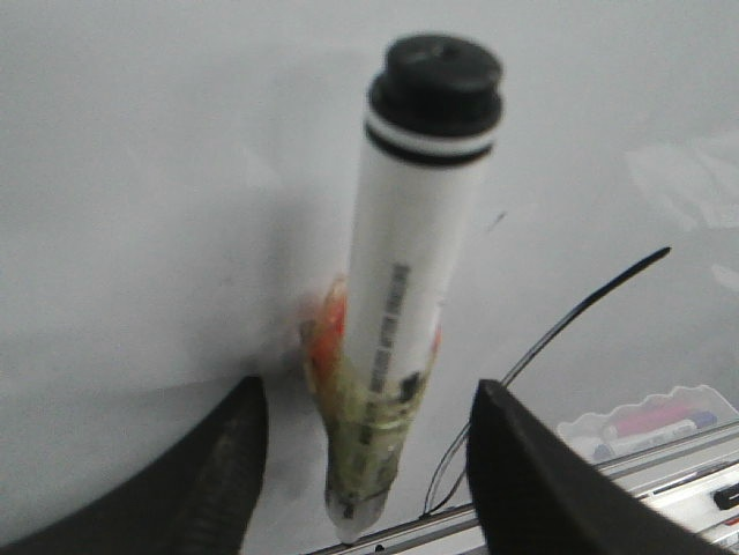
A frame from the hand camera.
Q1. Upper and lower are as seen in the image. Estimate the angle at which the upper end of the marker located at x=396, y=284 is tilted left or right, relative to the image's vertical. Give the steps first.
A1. Ends: upper x=450, y=37; lower x=340, y=541
Result: 12° right

